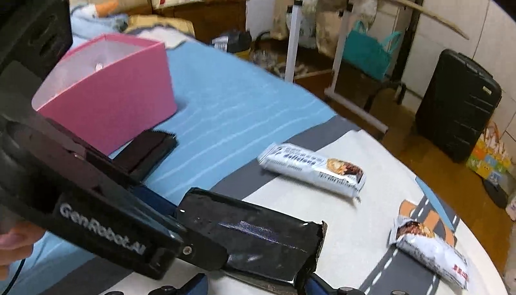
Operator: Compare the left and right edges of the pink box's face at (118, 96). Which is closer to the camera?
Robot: Left.
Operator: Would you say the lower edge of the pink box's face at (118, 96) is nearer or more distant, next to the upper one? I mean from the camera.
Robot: More distant.
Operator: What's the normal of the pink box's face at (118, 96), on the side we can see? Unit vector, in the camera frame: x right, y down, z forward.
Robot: [0.72, 0.49, -0.49]
